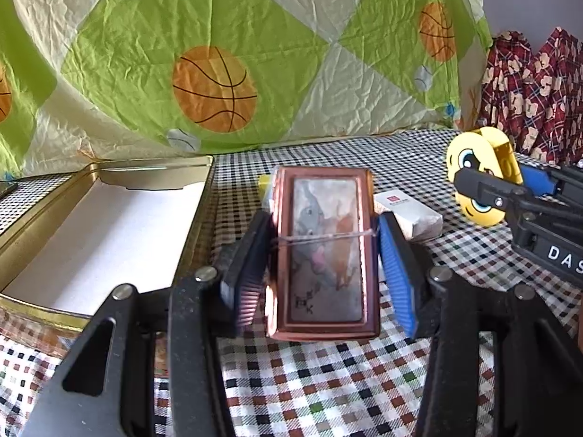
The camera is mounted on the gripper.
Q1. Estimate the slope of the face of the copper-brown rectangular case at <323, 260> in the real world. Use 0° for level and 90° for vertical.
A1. 43 degrees.

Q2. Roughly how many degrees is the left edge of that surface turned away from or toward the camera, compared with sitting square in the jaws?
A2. 5 degrees toward.

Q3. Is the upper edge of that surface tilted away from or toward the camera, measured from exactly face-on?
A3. Away.

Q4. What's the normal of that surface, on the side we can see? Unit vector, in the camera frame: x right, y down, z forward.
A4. x=0.00, y=-0.30, z=-0.96

